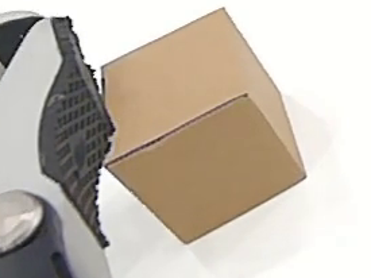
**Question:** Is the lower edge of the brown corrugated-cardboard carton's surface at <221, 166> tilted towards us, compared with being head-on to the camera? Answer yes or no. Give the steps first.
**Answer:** Normal (right, down, forward): [0.17, 0.68, -0.71]
Result: No

